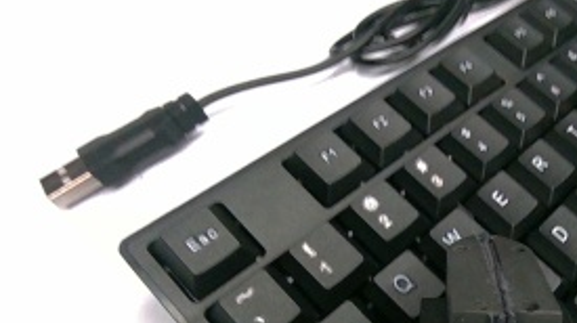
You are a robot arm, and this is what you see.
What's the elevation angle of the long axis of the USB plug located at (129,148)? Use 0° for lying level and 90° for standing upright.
7°
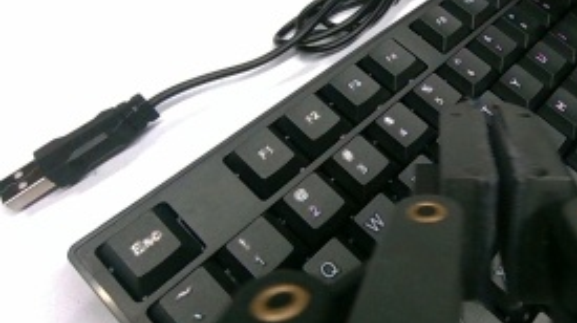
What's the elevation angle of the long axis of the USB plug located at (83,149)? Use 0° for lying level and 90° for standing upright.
8°
